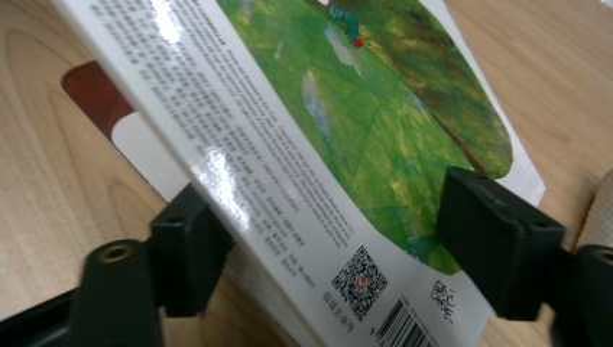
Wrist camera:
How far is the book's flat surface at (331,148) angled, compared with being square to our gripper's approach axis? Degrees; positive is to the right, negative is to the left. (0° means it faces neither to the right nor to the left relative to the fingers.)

34

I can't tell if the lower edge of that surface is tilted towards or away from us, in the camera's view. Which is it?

towards

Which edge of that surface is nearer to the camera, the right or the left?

left

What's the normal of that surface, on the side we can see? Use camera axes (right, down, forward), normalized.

(0.51, -0.19, -0.84)

